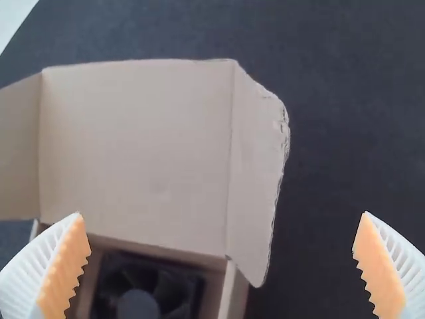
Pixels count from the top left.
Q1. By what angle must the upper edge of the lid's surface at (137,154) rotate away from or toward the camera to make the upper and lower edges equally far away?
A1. Turn it away from the camera by 3 degrees

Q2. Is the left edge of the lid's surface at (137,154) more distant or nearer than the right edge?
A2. More distant

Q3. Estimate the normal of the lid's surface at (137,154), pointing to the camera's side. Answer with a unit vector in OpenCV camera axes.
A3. x=-0.24, y=0.06, z=-0.97

